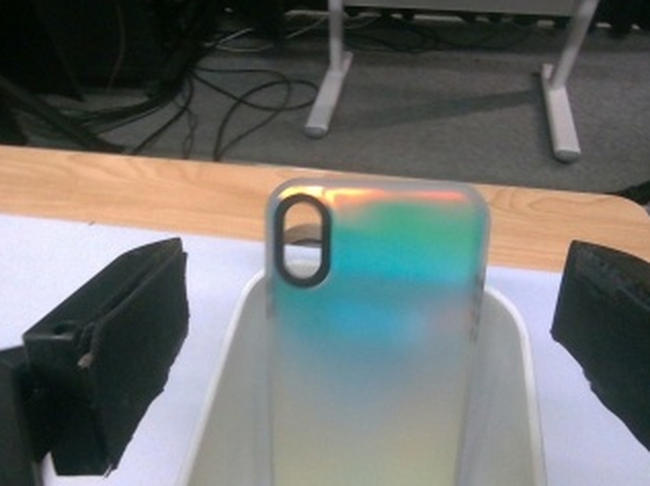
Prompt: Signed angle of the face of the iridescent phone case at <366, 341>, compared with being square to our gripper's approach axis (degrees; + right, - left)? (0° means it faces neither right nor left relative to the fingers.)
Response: -5

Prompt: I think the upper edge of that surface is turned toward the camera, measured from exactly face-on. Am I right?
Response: Yes

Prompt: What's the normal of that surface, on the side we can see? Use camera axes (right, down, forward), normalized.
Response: (-0.08, 0.20, -0.98)

